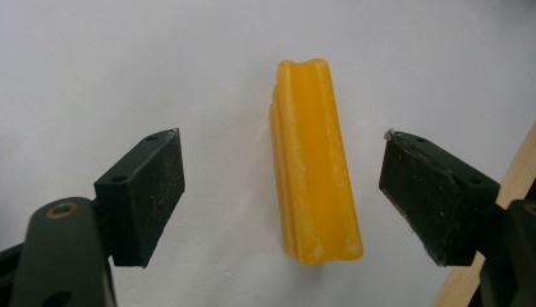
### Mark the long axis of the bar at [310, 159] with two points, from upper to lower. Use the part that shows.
[298, 58] and [322, 264]

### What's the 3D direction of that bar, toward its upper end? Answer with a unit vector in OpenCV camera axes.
x=-0.08, y=-0.97, z=0.25

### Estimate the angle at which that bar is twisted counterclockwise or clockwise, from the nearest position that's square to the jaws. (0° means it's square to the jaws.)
5 degrees CCW

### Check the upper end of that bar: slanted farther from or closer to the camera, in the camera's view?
Farther

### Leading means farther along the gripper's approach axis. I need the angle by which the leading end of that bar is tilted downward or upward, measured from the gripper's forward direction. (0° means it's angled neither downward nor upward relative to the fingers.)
57 degrees up

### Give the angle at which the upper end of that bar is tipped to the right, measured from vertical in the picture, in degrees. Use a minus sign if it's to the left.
-7

